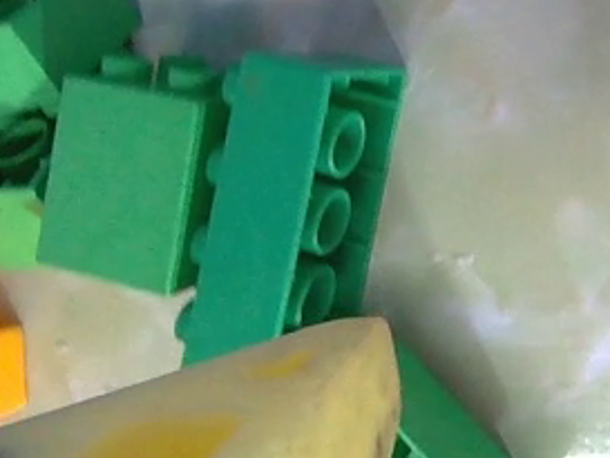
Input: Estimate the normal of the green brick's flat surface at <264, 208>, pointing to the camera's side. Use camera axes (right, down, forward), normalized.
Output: (-0.52, 0.17, -0.83)
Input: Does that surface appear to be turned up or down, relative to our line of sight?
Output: Down
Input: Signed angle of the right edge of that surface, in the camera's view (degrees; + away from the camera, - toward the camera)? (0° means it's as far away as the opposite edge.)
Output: -34
